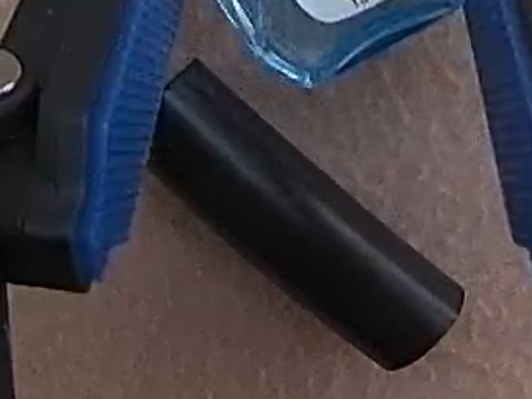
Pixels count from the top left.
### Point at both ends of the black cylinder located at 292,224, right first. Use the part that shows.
437,343 and 155,96

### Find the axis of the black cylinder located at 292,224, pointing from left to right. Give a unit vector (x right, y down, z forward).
x=0.71, y=0.68, z=0.16

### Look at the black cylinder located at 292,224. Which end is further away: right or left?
right

